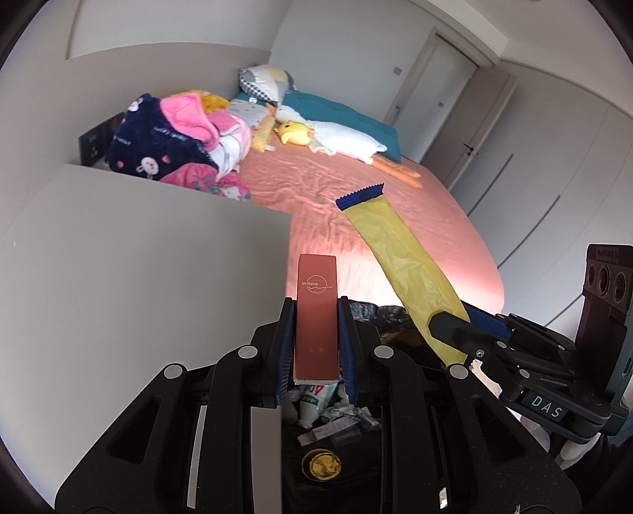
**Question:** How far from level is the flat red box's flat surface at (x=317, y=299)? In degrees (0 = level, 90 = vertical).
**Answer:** 25°

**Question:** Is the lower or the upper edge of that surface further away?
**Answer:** Upper

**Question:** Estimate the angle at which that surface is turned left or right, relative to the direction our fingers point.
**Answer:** Right by 2°

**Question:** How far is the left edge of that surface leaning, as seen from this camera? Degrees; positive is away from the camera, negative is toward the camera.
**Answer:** -3

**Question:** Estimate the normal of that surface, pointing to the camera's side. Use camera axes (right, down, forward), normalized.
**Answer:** (0.04, -0.47, -0.88)

